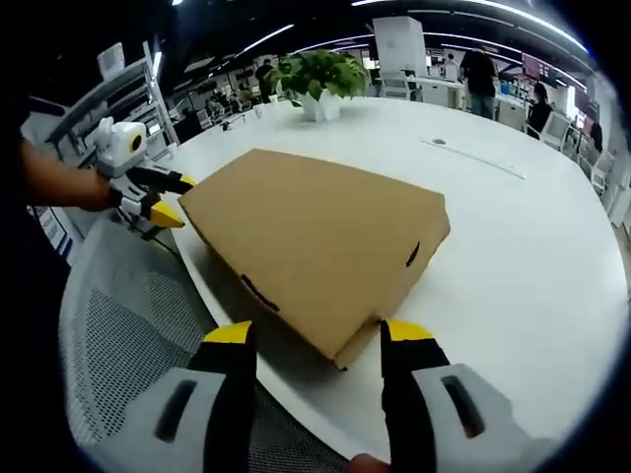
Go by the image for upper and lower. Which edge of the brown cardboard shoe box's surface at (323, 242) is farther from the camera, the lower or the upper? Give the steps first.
Normal (right, down, forward): (-0.21, -0.66, -0.72)
Result: The upper edge.
